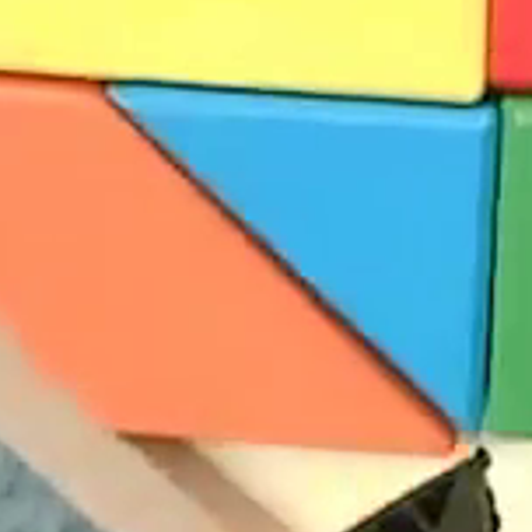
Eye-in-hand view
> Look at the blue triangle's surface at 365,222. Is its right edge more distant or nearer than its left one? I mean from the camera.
Nearer
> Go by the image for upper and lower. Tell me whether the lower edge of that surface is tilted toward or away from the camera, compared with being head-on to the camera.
Away from the camera
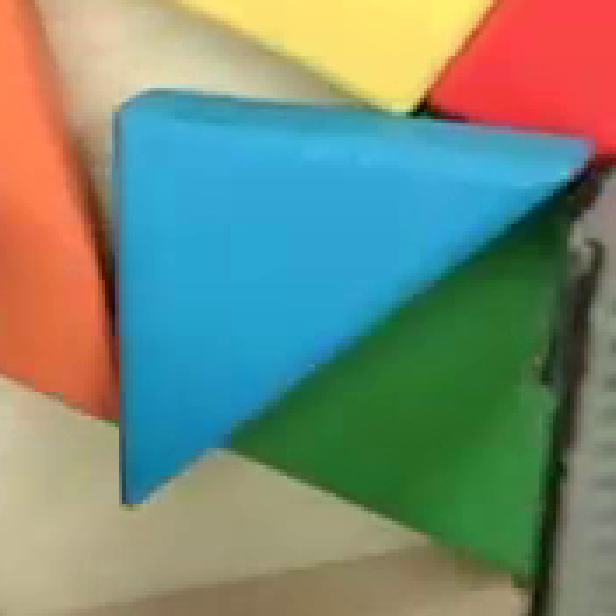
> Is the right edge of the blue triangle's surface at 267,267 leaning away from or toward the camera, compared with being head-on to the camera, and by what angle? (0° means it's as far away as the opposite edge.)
5 degrees toward the camera
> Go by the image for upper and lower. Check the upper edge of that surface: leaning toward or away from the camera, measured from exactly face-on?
Toward the camera
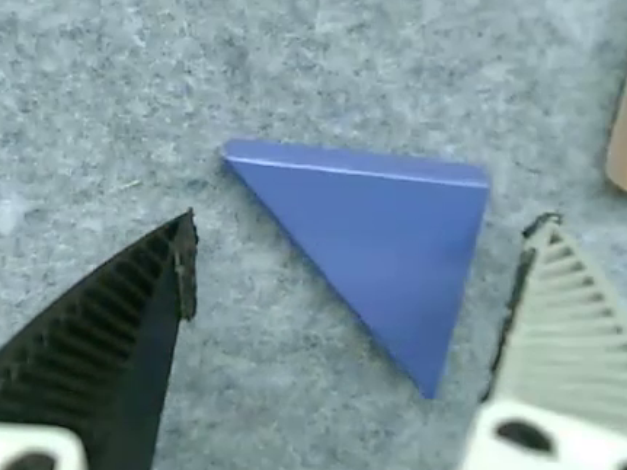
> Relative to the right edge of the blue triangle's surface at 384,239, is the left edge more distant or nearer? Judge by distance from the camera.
Nearer
